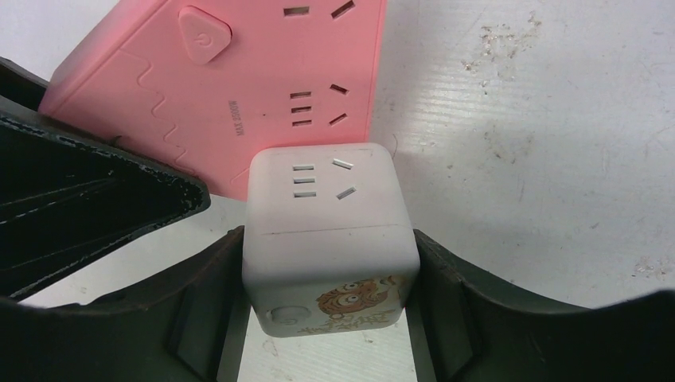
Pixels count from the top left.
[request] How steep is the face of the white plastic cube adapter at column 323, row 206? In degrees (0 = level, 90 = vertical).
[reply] 53°
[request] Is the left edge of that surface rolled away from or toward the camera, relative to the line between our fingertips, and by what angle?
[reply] 0°
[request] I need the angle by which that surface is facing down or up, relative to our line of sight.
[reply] 38° up
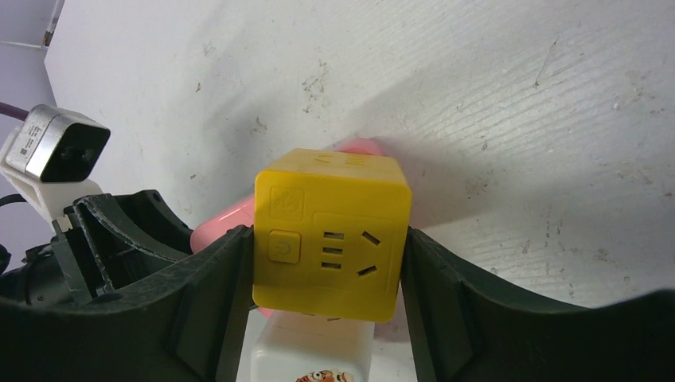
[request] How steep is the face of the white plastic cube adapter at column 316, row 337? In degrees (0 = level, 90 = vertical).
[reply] 82°
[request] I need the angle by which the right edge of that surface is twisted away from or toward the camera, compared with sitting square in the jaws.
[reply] 2° away
